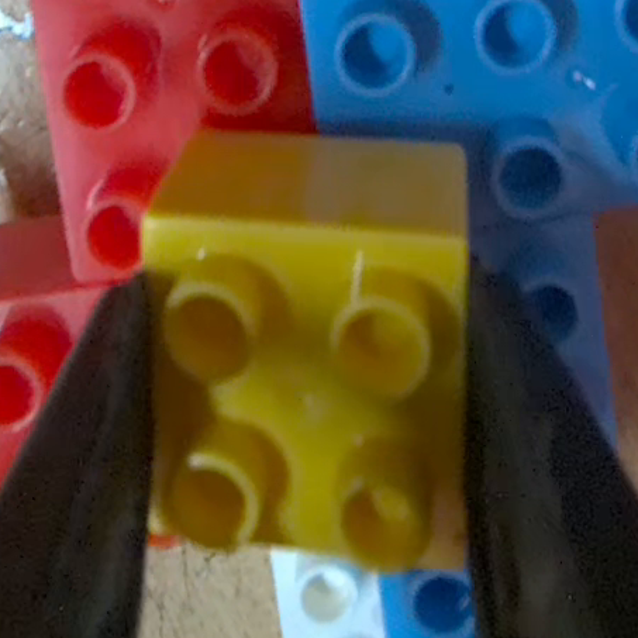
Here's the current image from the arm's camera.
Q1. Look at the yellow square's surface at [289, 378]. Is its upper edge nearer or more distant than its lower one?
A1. Nearer.

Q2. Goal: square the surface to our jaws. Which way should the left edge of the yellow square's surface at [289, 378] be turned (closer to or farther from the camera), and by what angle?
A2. Turn it 4 degrees closer to the camera.

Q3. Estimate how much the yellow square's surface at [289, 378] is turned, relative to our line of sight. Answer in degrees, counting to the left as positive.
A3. 7

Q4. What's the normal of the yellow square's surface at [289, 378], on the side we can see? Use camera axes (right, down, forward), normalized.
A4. (-0.07, 0.47, -0.88)

